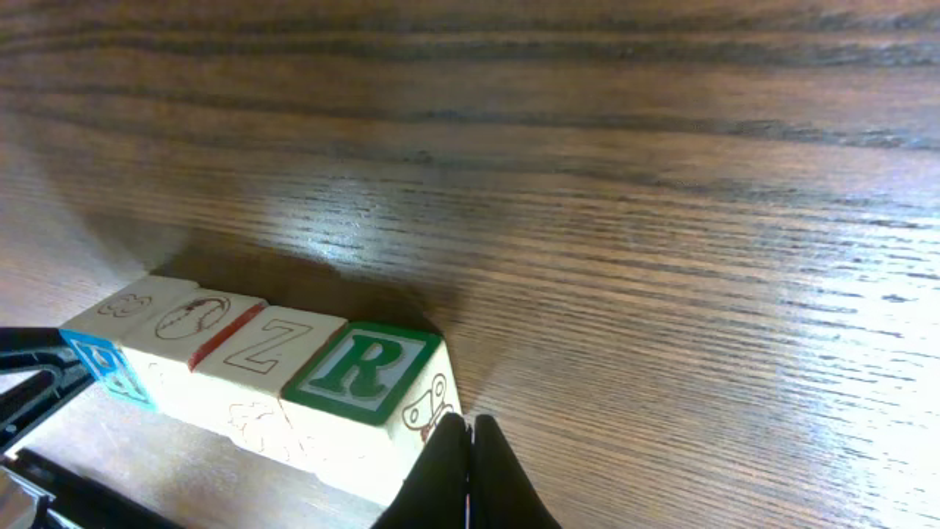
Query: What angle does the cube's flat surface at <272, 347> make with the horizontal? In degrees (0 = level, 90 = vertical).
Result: 89°
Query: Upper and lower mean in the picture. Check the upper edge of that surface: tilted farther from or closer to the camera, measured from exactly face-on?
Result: farther from the camera
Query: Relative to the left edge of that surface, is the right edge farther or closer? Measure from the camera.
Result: closer
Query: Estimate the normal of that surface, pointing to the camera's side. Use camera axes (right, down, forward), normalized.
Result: [-0.15, -0.84, -0.52]
